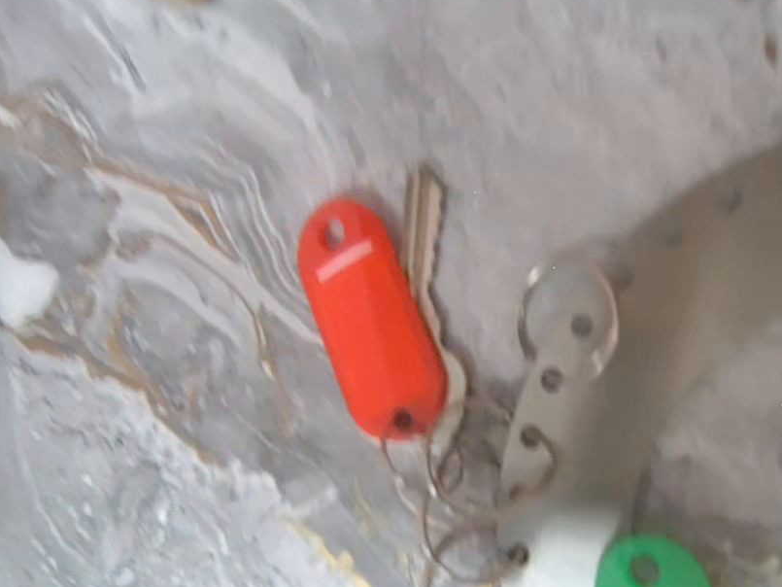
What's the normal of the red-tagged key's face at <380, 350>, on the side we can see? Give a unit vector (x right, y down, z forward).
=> (-0.28, -0.09, -0.96)
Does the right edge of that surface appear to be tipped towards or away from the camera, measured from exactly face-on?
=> Towards.
